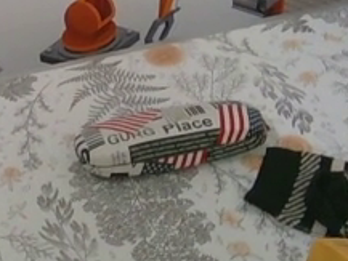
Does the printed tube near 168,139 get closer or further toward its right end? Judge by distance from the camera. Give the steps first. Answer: Ends: right 266,123; left 76,155
Axis, left to right (right, down, forward): x=0.96, y=-0.18, z=0.22
Result: further
